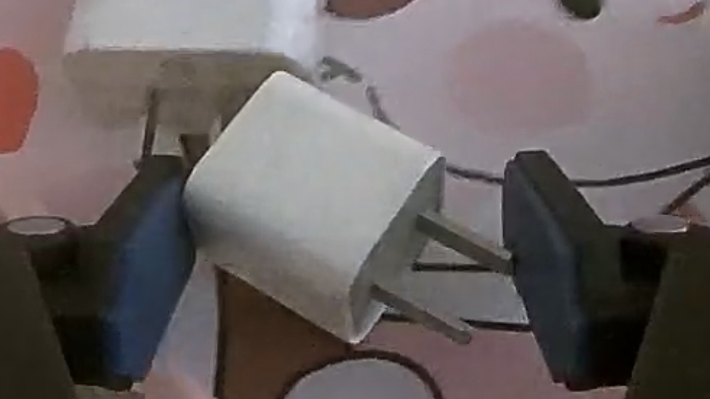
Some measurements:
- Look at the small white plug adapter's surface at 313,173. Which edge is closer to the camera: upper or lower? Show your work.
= Normal (right, down, forward): (-0.05, -0.43, -0.90)
Result: the lower edge
